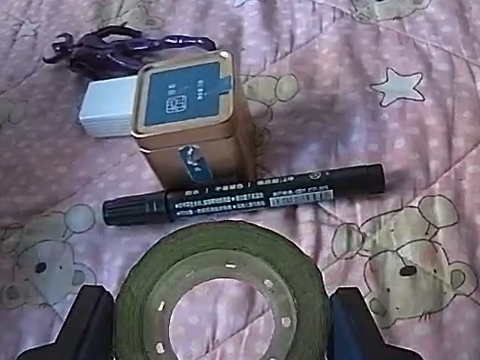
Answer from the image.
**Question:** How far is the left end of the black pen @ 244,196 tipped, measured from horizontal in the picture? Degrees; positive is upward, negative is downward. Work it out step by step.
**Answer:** Ends: left 102,214; right 385,177
Result: -8

